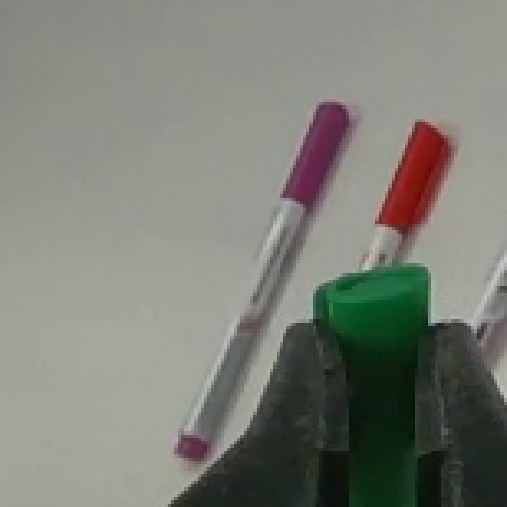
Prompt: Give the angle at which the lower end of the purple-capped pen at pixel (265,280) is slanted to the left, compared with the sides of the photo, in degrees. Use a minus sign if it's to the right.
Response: 22

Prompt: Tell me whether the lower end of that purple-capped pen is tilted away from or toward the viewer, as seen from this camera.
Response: Toward.

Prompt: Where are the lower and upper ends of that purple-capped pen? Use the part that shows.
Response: (190,459) and (338,104)

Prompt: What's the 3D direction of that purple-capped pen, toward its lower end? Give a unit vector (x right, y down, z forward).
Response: [-0.38, 0.90, -0.22]

